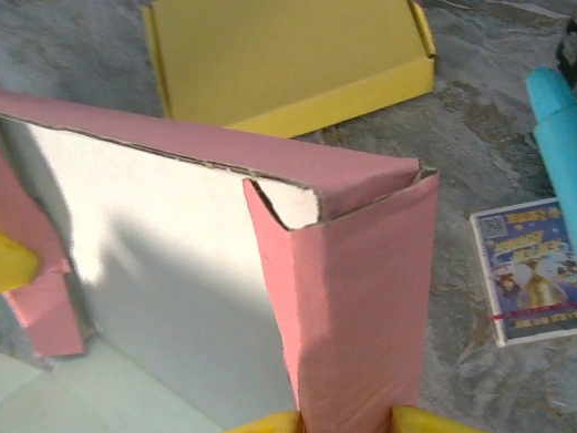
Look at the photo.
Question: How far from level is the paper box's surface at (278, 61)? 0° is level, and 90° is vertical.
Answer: 1 degree

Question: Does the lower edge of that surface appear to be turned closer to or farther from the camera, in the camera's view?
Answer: closer

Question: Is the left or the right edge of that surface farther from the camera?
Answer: left

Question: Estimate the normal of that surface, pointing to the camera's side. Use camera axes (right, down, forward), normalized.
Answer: (-0.28, -0.29, -0.91)

